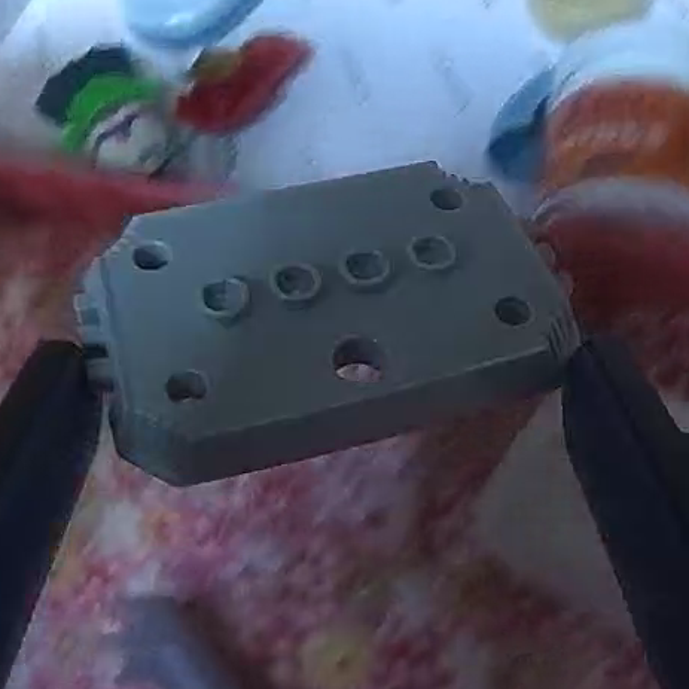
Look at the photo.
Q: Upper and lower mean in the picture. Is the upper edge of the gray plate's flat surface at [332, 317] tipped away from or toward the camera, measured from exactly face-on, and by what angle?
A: away from the camera by 35 degrees
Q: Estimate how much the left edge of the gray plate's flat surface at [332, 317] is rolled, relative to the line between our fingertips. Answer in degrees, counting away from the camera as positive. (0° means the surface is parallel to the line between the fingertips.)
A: -1
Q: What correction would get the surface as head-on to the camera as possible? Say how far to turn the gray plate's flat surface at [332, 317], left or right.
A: turn it left by 1 degree
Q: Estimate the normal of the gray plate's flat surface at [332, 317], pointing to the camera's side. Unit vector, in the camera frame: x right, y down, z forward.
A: x=0.03, y=-0.54, z=-0.84
